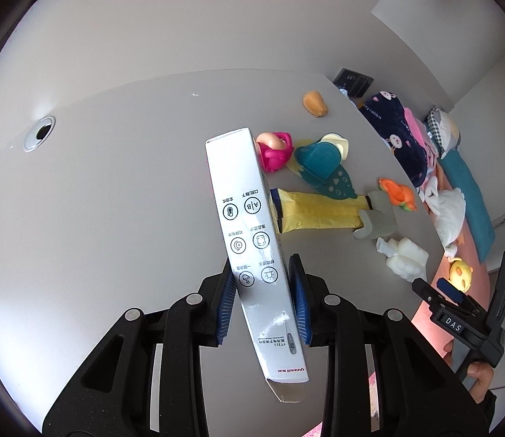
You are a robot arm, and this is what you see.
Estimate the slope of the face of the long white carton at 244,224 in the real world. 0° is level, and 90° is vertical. 36°
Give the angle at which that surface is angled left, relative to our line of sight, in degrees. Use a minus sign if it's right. 13
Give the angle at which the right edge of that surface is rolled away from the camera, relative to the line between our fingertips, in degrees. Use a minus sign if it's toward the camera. -8
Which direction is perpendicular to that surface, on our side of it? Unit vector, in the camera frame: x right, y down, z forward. (-0.18, 0.02, -0.98)
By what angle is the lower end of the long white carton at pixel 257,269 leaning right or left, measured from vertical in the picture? 14° right
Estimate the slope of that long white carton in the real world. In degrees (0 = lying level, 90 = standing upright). 15°
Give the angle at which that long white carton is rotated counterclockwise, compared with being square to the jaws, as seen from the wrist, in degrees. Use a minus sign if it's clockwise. 14
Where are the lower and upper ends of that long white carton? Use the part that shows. 292,402 and 227,131
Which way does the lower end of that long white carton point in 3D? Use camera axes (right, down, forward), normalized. (0.22, 0.97, -0.04)
